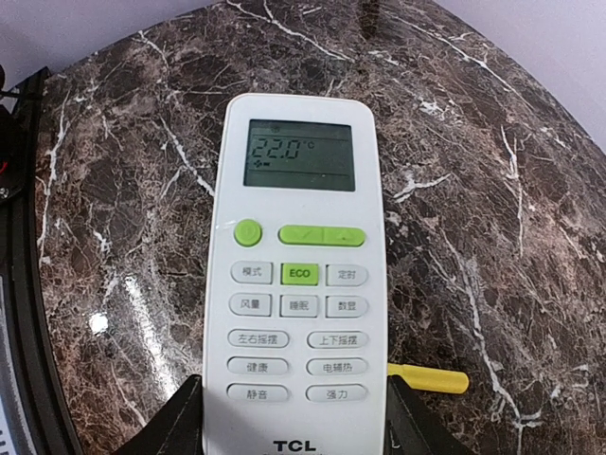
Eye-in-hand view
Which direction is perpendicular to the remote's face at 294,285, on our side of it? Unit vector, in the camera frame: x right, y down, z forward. [0.10, -0.31, -0.95]
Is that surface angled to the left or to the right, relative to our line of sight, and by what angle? 4° right
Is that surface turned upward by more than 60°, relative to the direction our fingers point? no
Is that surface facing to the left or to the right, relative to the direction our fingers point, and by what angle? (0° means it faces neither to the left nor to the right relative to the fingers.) 6° right
